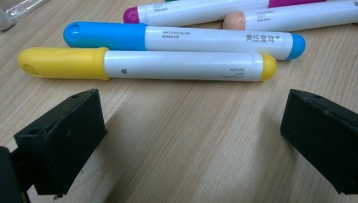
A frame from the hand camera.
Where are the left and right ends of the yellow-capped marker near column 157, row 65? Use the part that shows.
column 18, row 62 and column 276, row 69
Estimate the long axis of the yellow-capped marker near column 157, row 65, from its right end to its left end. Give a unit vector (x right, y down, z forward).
(-1.00, -0.02, -0.02)
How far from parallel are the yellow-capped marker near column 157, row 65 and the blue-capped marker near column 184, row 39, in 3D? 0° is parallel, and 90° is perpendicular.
1 degree
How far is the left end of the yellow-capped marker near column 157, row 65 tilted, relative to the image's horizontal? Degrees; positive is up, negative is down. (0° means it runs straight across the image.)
2
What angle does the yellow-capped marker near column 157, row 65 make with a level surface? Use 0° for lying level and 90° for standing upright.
1 degree
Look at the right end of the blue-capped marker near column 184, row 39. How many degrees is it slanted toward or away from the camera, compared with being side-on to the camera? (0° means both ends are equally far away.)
2 degrees away
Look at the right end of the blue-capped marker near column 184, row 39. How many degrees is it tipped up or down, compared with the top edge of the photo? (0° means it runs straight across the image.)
2 degrees down
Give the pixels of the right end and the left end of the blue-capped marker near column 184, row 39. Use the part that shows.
column 305, row 45 and column 63, row 35
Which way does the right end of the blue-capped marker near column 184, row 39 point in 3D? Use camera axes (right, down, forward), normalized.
(1.00, 0.04, 0.01)
